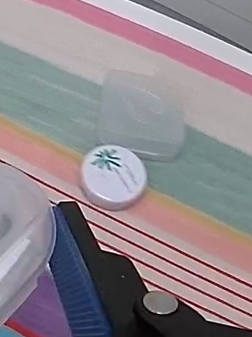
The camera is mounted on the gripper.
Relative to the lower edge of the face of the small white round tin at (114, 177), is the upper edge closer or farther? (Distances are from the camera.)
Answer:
Farther.
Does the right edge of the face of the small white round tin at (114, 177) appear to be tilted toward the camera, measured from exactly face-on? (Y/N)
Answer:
N
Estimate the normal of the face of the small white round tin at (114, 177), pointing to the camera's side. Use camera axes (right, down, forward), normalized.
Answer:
x=0.26, y=-0.51, z=-0.82
